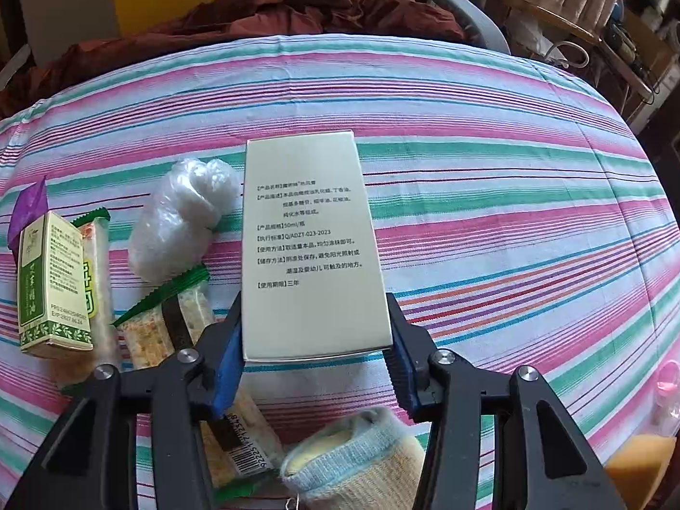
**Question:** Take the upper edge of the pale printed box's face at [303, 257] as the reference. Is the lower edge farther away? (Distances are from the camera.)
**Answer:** Nope

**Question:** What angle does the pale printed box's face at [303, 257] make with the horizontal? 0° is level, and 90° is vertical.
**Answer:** 3 degrees

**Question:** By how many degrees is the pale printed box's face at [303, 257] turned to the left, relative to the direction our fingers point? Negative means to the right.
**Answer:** 2

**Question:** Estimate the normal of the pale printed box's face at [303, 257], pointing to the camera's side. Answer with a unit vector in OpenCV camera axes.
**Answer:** (0.06, -0.37, -0.93)

